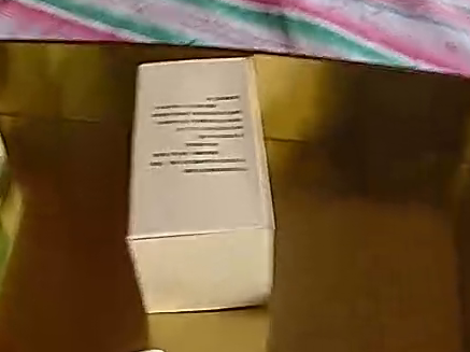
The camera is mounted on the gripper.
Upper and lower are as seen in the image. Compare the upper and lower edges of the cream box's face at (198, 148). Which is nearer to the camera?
lower
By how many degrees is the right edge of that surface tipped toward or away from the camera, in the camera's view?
3° toward
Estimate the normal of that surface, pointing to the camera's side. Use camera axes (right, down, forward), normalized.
x=0.00, y=-0.66, z=-0.76
